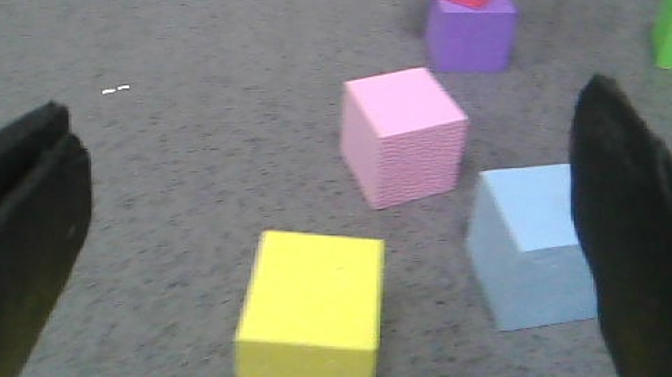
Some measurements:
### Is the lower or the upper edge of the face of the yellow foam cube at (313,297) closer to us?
Lower

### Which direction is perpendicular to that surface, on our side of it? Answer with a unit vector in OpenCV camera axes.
x=0.03, y=-0.73, z=-0.69

